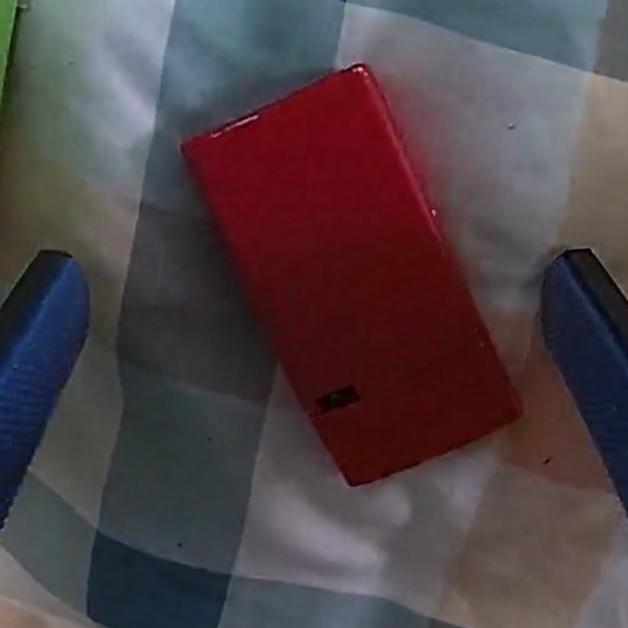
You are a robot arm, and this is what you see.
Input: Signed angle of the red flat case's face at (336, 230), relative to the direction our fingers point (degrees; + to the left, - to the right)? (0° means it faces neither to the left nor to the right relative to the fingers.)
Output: 6
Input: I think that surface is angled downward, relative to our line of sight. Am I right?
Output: Yes.
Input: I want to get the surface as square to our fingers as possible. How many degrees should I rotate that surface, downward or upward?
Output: Turn it 18 degrees downward.
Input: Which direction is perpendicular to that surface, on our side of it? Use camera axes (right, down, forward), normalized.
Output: x=-0.08, y=0.30, z=-0.95
